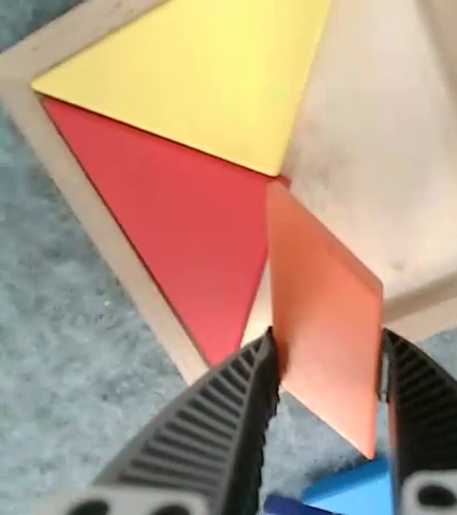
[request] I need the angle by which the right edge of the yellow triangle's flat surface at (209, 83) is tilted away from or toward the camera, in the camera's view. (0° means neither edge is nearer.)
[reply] 16° toward the camera
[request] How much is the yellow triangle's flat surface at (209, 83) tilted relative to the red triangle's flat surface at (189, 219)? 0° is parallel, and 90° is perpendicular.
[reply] 2°
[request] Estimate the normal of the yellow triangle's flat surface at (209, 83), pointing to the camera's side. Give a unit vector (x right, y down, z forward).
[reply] (-0.24, 0.44, -0.86)
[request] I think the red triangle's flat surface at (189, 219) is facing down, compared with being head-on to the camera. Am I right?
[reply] yes
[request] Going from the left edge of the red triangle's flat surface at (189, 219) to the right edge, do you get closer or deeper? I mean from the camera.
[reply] closer
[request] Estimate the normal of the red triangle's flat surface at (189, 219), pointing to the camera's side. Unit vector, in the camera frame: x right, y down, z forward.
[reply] (-0.28, 0.45, -0.85)
